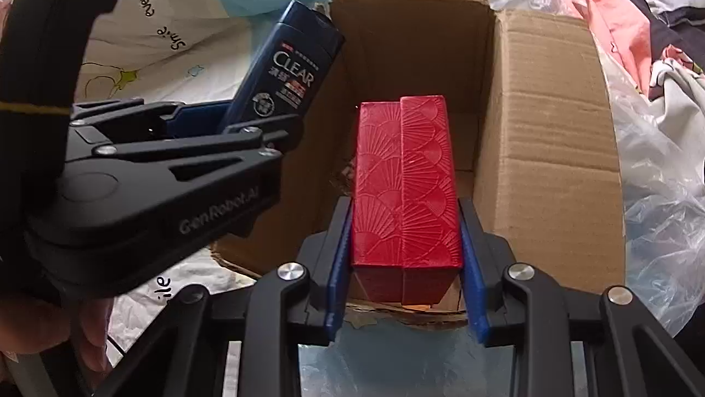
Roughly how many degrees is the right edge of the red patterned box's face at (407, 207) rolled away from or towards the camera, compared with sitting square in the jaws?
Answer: towards by 3°
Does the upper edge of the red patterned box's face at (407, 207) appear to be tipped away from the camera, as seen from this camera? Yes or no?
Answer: yes
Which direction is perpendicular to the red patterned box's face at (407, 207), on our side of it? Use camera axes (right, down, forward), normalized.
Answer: [-0.17, -0.46, -0.87]
